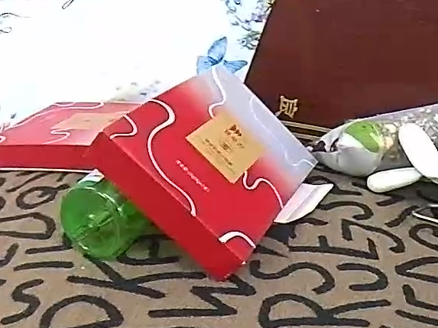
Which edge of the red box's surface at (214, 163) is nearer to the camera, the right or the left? left
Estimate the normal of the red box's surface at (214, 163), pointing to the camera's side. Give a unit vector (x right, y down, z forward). (0.60, -0.60, -0.53)
